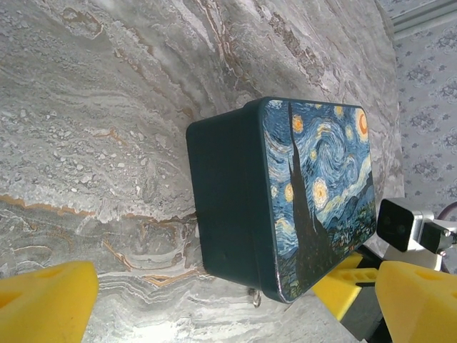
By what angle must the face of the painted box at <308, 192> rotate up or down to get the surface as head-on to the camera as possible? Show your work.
Normal (right, down, forward): (0.69, -0.05, -0.72)
Result: Turn it 1 degree down.
